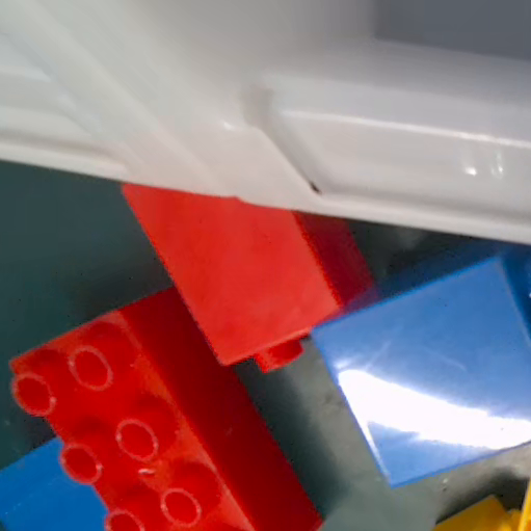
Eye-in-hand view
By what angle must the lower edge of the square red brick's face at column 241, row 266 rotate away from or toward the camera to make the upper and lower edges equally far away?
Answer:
turn it 18 degrees toward the camera
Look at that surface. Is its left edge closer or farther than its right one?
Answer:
farther
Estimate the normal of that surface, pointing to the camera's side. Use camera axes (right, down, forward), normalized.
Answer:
x=-0.51, y=0.25, z=-0.82
